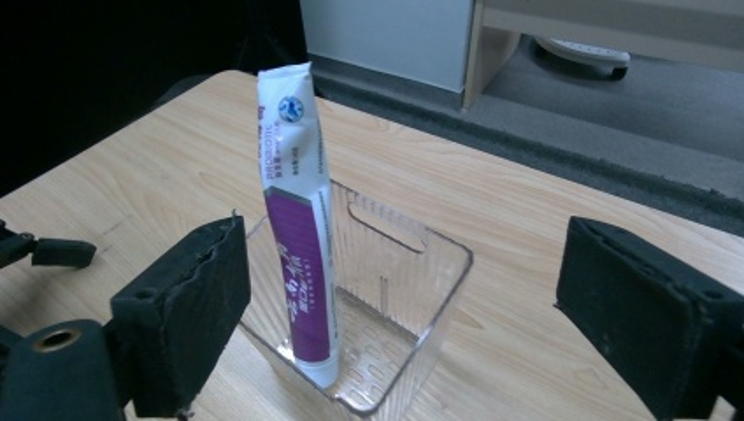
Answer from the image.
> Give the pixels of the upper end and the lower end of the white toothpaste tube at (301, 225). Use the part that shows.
(283, 65) and (320, 388)
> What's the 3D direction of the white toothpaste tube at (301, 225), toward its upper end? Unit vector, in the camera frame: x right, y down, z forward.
[-0.06, -0.96, -0.28]
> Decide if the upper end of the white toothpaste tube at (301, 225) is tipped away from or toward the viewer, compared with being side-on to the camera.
toward
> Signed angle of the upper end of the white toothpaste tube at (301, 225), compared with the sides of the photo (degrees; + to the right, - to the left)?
-6
